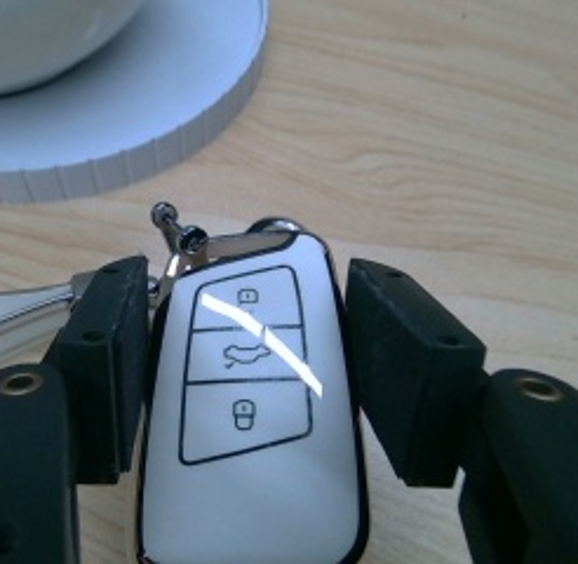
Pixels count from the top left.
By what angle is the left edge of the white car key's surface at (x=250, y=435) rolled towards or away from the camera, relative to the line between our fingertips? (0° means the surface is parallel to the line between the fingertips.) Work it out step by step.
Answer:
Normal (right, down, forward): [0.10, -0.45, -0.89]
Line between the fingertips: [0.99, 0.01, 0.17]
Result: 3° away
